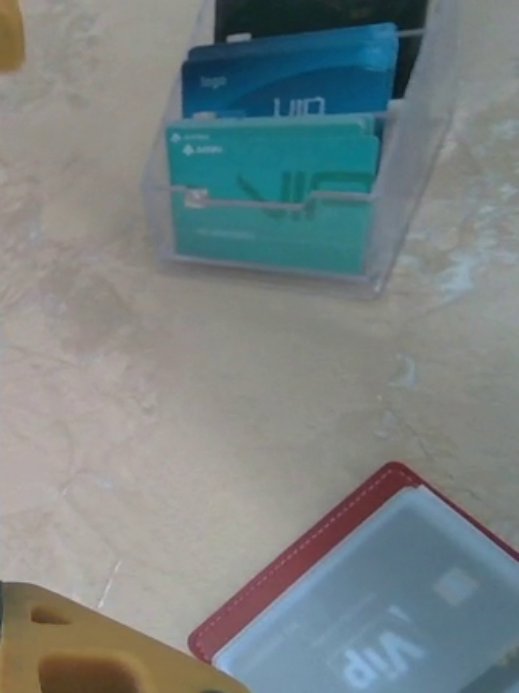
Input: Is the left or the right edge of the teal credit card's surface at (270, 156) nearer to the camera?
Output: Right
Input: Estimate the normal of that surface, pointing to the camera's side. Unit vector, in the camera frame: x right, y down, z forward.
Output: (-0.40, 0.32, -0.86)
